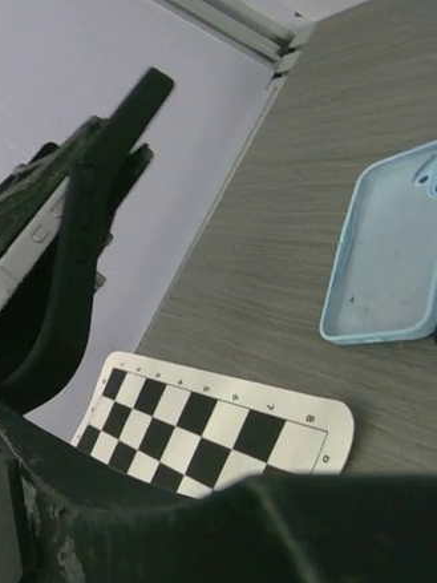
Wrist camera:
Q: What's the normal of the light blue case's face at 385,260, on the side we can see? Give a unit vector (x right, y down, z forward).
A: x=-0.72, y=-0.42, z=-0.55
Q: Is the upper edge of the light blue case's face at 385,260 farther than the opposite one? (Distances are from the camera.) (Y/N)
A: Y
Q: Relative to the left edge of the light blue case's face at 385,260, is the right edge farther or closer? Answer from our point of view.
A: Closer
